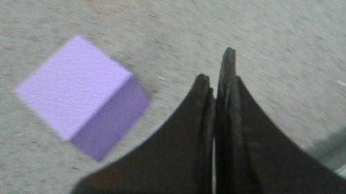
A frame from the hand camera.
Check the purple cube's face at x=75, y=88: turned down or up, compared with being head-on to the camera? Up
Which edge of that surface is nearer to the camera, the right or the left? Right
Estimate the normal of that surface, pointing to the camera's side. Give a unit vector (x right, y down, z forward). x=-0.18, y=-0.37, z=-0.91
